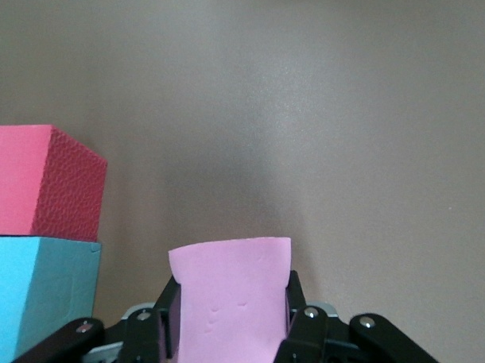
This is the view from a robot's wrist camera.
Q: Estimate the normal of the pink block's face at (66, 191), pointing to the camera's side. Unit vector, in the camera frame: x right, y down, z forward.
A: (1.00, -0.02, -0.06)
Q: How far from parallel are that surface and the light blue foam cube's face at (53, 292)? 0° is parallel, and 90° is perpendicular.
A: 2°
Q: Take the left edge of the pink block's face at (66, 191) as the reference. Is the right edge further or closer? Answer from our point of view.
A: further
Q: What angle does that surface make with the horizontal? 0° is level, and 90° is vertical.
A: 89°
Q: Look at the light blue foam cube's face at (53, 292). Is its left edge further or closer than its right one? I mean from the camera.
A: closer
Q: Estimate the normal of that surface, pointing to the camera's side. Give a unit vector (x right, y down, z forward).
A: (1.00, -0.02, -0.09)
